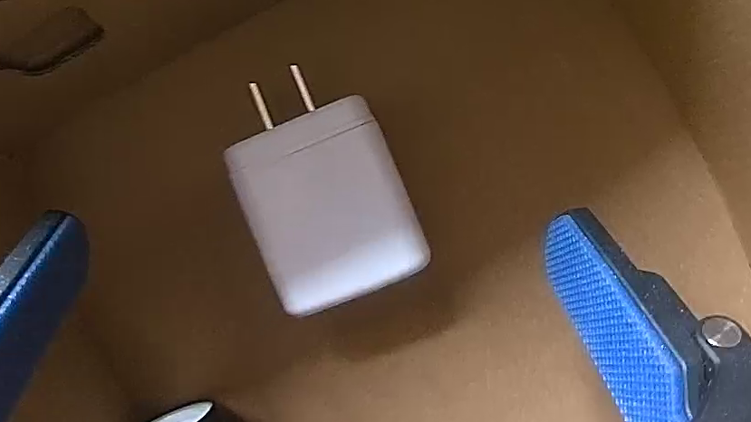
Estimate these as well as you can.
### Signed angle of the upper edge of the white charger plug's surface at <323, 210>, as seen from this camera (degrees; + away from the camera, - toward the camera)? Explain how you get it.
Normal (right, down, forward): x=0.01, y=0.10, z=-0.99
Result: -6

